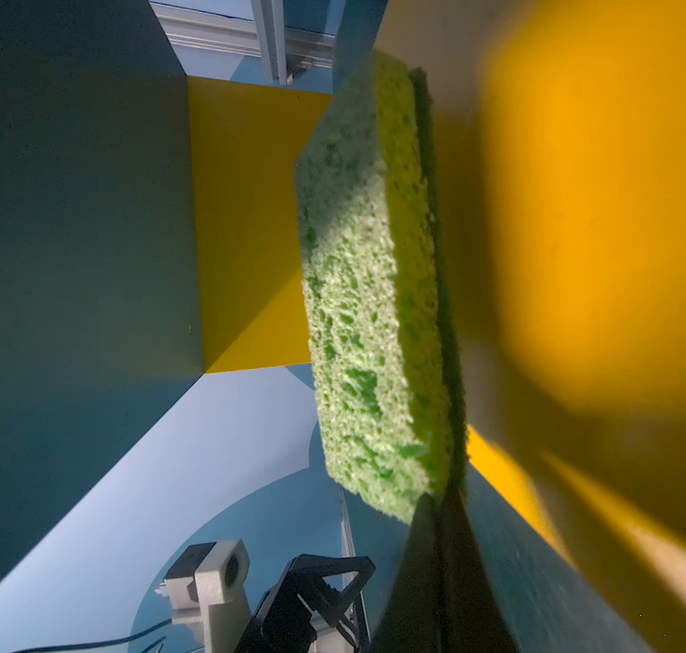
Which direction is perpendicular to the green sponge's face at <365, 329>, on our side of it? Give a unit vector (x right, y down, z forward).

(-0.89, 0.09, -0.45)

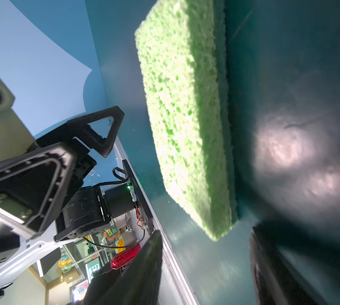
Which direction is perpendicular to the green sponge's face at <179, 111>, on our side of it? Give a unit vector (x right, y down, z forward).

(-0.88, 0.27, -0.40)

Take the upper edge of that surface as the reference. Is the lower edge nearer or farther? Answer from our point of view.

Farther.

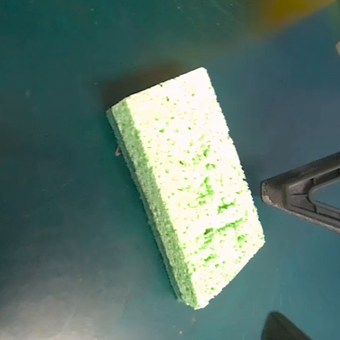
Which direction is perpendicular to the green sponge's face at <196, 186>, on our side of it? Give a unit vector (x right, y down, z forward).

(0.66, -0.07, -0.75)

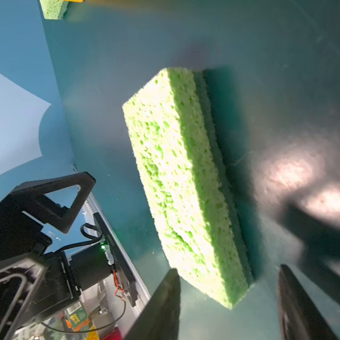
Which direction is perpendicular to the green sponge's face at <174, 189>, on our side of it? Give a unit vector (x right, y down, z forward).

(-0.83, 0.28, -0.48)

